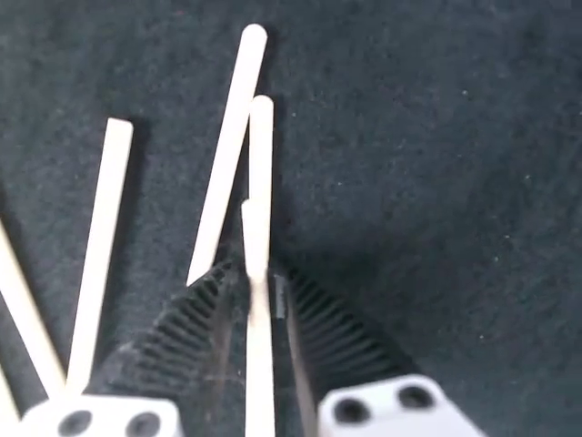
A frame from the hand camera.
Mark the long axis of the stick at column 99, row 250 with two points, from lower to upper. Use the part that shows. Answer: column 74, row 393 and column 122, row 120
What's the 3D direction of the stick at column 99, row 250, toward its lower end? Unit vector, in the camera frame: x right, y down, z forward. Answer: x=-0.27, y=0.93, z=0.26
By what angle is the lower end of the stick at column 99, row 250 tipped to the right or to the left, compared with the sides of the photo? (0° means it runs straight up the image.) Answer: to the left by 10 degrees
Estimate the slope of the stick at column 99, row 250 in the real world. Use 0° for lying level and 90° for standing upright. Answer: 1 degree
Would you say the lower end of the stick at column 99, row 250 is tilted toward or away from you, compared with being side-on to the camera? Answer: away from me
